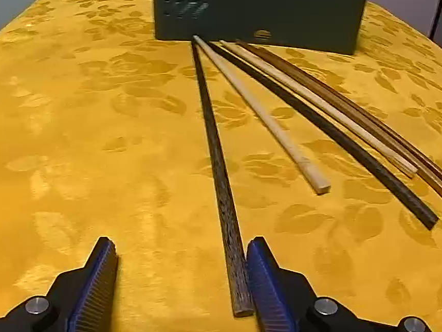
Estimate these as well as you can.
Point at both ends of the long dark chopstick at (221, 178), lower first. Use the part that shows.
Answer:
(243, 316) and (192, 41)
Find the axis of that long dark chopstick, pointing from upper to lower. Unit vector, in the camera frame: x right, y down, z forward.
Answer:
(0.14, 0.70, -0.70)
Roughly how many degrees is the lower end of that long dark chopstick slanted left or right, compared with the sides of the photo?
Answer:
10 deg right
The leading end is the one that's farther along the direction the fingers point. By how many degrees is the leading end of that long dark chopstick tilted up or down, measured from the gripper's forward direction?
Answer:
29 deg up
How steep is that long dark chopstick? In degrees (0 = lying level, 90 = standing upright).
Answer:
0 deg
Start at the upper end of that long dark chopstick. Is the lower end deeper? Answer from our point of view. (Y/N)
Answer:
N
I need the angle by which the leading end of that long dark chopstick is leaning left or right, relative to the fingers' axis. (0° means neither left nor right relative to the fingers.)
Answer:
2 deg left
